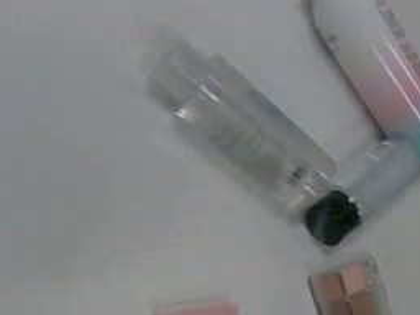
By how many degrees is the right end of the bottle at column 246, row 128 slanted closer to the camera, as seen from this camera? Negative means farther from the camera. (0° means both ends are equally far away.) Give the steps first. Ends: right column 322, row 196; left column 163, row 54
Axis, left to right (right, down, forward): (0.78, 0.62, 0.13)
Result: -8
